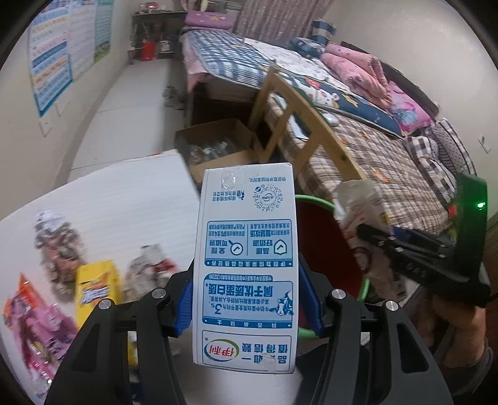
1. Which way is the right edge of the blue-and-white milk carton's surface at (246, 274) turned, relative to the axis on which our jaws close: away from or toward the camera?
Toward
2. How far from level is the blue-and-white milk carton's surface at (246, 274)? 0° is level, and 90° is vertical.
29 degrees
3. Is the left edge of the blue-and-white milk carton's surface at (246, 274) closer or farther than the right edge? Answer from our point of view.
Farther
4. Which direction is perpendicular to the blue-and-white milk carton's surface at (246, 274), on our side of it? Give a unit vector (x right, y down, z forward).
x=-0.21, y=-0.39, z=-0.89
